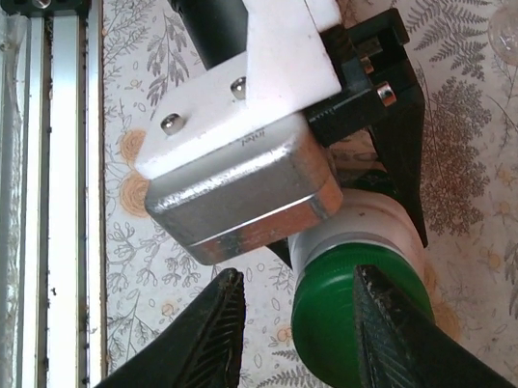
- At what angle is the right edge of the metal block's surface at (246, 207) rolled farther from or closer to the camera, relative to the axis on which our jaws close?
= 6 degrees farther from the camera
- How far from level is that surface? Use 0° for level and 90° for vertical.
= 45 degrees
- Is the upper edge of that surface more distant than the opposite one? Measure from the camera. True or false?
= false
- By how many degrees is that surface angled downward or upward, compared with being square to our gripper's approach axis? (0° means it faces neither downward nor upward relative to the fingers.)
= 8 degrees downward
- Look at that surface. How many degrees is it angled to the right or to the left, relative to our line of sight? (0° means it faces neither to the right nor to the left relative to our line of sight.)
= 1 degree to the right
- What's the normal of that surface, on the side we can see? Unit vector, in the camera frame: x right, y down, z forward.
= (0.04, 0.64, -0.76)
